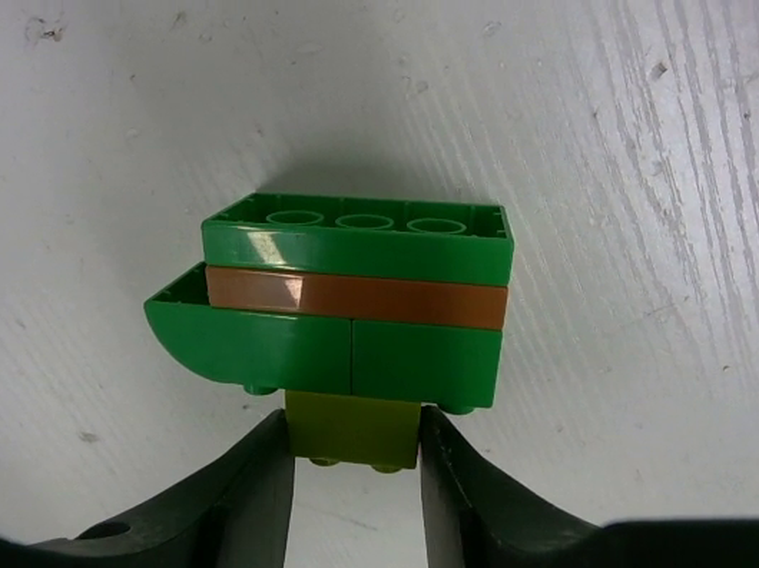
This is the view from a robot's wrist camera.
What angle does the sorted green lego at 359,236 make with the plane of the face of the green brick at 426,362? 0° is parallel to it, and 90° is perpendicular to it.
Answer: 4 degrees
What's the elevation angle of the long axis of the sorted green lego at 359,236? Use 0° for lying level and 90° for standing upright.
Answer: 2 degrees
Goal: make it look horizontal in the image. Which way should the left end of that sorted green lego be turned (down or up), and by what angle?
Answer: turn it 5 degrees down
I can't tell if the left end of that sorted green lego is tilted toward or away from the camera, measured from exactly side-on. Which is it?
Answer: away from the camera
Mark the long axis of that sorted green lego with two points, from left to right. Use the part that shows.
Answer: 202,222 and 513,251
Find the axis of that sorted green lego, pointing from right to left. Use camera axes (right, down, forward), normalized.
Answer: (-0.98, -0.10, 0.15)
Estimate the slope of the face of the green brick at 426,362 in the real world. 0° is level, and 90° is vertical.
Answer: 3 degrees
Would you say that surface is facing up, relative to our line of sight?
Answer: no
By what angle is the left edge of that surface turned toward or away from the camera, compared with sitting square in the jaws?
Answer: 6 degrees away from the camera
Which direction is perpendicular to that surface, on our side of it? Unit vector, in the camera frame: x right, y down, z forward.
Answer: (-0.10, 0.32, -0.94)
